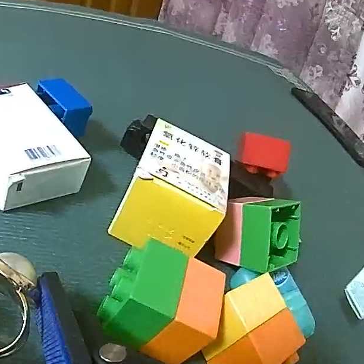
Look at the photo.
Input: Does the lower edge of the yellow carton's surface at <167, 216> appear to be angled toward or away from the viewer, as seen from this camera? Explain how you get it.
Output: Normal (right, down, forward): (-0.13, 0.55, -0.82)
Result: away from the viewer
